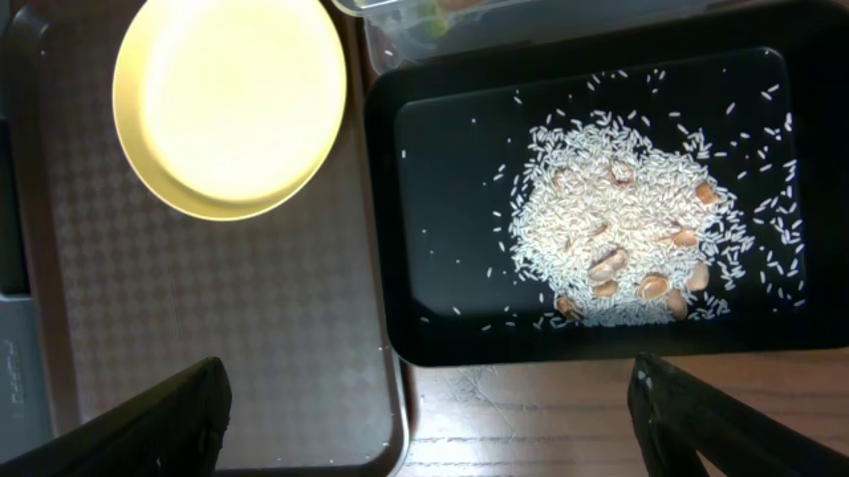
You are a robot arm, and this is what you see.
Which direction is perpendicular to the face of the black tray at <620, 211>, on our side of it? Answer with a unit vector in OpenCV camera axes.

(-0.18, 0.04, -0.98)

